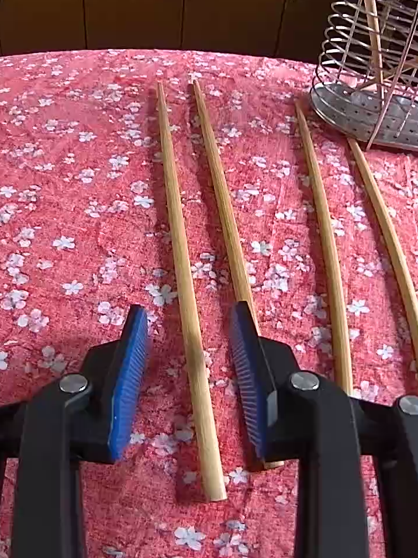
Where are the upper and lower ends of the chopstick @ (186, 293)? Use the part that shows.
(159, 82) and (216, 500)
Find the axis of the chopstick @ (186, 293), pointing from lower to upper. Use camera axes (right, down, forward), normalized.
(-0.15, -0.84, 0.52)
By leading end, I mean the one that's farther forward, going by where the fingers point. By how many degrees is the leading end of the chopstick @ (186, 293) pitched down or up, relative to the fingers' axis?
up by 34°
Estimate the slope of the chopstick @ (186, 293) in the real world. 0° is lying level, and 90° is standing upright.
0°
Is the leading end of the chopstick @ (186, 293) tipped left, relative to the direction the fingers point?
yep
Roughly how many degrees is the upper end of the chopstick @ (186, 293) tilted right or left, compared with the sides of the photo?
left by 8°
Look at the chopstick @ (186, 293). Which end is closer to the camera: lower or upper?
lower
